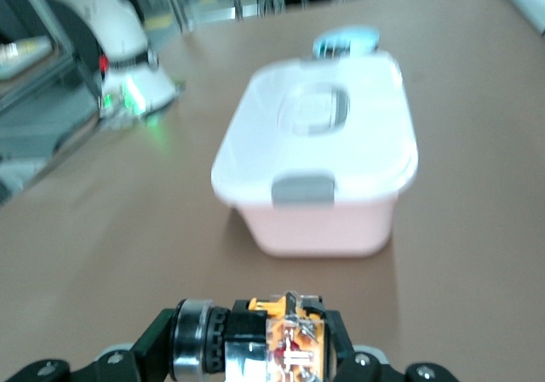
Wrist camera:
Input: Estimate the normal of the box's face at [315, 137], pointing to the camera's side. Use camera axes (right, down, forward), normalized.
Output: [-0.23, -0.70, -0.68]
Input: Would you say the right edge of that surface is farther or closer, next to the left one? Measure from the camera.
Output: Closer.
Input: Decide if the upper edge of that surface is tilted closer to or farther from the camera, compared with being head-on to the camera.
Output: Farther.
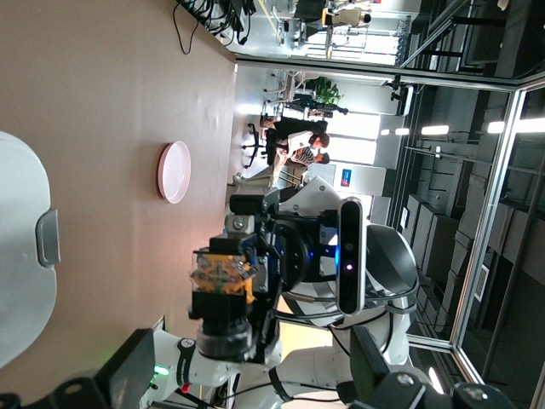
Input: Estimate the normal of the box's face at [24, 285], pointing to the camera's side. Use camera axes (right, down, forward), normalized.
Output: [0.98, 0.18, -0.12]
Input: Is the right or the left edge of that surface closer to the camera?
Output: Left.
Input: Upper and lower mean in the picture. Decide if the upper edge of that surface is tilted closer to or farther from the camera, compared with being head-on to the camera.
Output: Closer.
